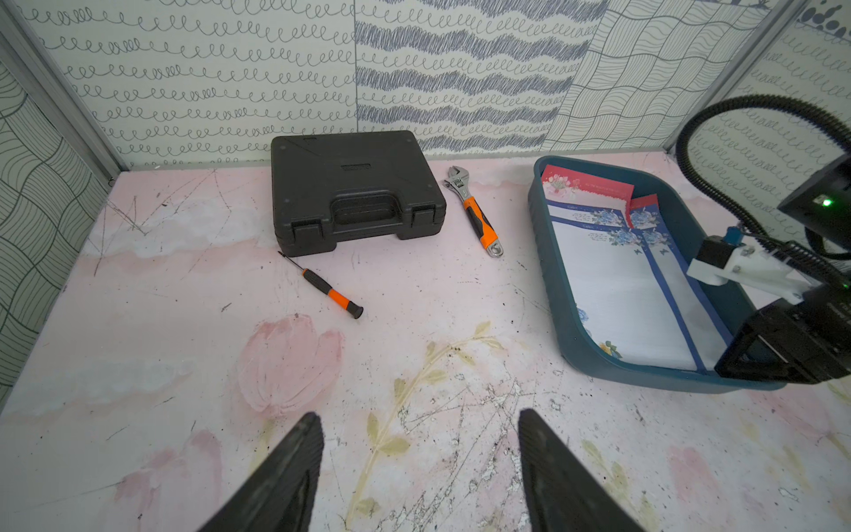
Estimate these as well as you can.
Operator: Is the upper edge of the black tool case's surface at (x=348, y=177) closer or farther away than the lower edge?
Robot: Farther away.
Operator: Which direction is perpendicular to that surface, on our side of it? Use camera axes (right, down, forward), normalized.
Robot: (0.15, -0.59, -0.79)
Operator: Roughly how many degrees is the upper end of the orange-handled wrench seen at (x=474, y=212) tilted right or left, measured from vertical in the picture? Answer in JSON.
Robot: {"direction": "left", "degrees": 28}
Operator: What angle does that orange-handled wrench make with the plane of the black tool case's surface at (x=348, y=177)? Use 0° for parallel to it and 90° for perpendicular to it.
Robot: 1°.
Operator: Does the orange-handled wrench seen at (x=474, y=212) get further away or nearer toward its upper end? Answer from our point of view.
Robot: Further away.
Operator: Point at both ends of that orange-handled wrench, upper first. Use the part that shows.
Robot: (x=450, y=167) and (x=498, y=257)
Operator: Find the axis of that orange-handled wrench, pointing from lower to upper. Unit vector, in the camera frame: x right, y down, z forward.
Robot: (-0.30, -0.78, 0.55)
